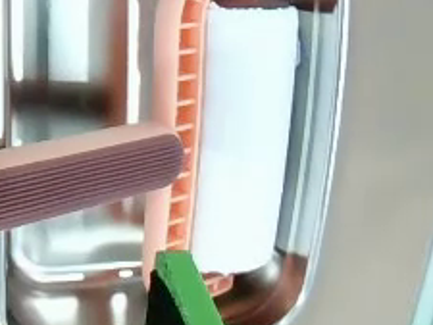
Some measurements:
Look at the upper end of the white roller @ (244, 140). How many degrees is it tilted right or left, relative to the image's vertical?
4° right.
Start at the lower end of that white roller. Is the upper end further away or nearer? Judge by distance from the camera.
Nearer.
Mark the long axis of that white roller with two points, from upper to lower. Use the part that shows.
(251, 5) and (230, 275)
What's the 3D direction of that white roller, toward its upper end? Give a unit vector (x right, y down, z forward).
(0.06, -0.95, -0.32)
